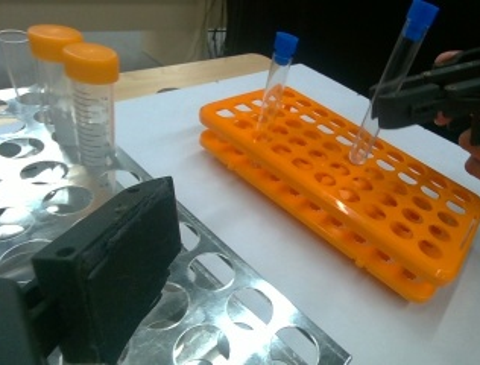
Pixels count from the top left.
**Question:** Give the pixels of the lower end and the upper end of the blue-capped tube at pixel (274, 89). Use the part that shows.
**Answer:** (260, 140) and (289, 34)

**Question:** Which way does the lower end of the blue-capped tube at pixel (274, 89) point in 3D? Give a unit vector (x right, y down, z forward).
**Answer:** [-0.18, 0.75, 0.63]

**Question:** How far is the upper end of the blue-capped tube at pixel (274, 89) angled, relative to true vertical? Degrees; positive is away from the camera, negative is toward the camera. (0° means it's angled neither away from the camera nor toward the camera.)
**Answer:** 1

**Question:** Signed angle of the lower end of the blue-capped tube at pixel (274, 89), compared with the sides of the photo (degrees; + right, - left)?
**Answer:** -15

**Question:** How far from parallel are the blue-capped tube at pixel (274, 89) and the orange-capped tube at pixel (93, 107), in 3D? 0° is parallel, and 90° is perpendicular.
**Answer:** 4 degrees

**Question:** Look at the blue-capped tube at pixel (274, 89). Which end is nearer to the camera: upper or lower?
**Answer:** the upper end

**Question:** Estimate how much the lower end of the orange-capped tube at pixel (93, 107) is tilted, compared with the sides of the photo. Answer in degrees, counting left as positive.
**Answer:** -4

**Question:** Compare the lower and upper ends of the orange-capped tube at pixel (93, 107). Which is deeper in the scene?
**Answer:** the lower end

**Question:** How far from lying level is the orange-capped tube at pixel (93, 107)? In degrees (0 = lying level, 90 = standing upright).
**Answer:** 84 degrees

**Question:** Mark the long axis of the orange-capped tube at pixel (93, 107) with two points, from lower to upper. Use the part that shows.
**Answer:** (97, 168) and (89, 43)

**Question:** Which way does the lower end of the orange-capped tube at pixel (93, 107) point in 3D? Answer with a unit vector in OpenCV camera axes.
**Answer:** [-0.21, 0.71, 0.67]

